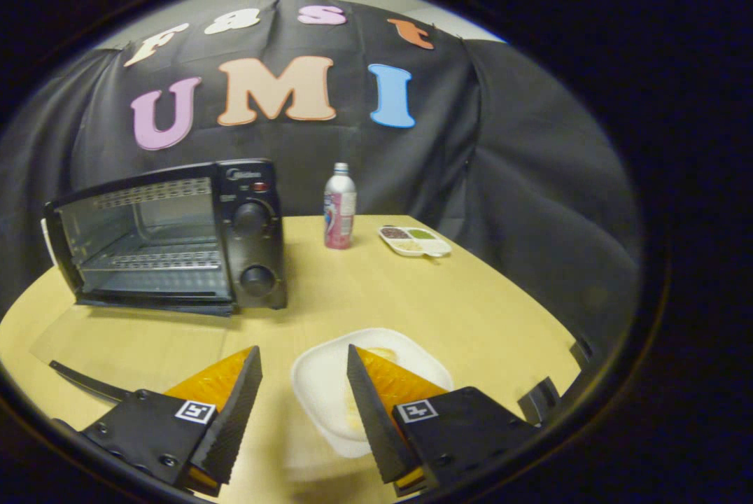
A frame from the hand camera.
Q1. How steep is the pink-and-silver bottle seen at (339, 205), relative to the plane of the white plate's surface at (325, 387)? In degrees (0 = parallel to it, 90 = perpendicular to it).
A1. 80°

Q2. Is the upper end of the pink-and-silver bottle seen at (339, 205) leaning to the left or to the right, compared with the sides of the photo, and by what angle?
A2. 3° right

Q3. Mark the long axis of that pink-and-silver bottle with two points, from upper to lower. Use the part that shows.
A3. (341, 162) and (337, 249)

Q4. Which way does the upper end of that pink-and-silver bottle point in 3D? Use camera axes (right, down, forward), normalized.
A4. [0.11, -0.95, -0.30]

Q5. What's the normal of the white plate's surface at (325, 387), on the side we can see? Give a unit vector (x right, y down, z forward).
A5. [0.15, -0.88, -0.45]

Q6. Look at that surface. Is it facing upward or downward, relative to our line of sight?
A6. Up

